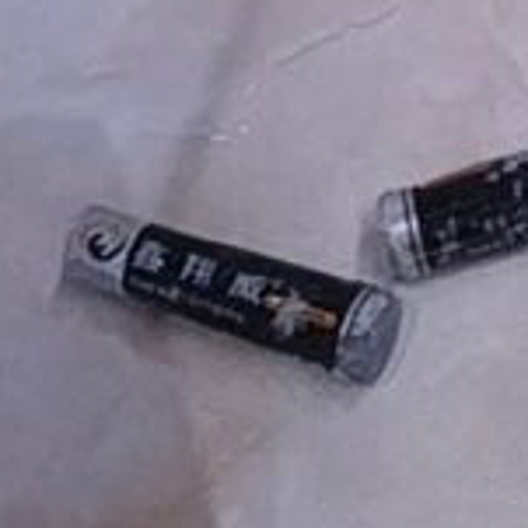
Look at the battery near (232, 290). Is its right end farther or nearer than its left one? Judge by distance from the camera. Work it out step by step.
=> Ends: right (396, 341); left (68, 237)
Axis, left to right (right, down, forward): [0.89, 0.27, -0.37]
Result: nearer
